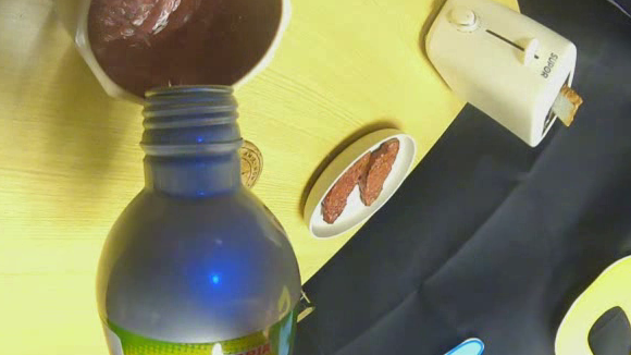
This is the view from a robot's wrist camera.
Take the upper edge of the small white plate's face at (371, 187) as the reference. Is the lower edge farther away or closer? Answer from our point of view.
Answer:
Farther away
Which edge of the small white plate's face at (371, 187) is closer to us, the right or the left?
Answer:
The left edge
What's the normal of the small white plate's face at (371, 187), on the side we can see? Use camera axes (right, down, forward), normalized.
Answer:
[0.64, 0.60, -0.49]
